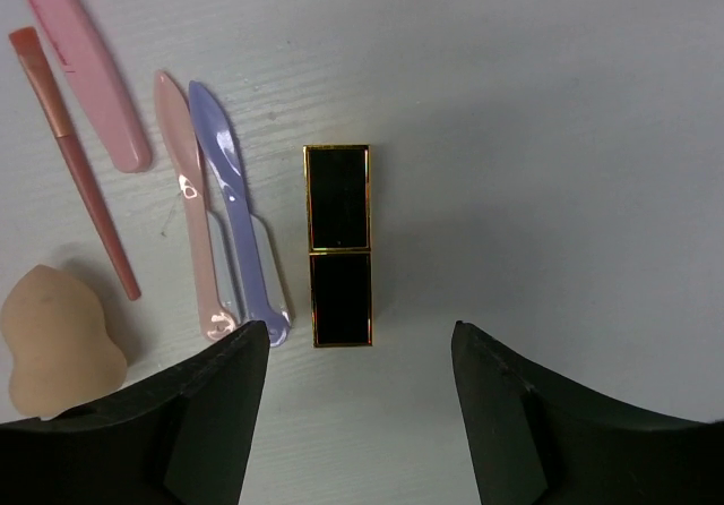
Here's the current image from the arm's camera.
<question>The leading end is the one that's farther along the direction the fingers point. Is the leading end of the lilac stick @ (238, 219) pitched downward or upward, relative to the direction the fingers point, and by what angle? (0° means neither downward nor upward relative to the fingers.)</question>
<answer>55 degrees up</answer>
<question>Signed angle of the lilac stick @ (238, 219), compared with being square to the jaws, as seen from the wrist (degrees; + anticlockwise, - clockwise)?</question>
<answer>13</answer>
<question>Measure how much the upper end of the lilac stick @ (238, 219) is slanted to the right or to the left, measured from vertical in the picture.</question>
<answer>14 degrees left</answer>
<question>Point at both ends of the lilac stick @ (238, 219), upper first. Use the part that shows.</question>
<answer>(202, 80) and (271, 347)</answer>
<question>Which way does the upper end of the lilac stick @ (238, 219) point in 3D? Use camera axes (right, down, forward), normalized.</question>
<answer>[-0.19, -0.96, -0.20]</answer>
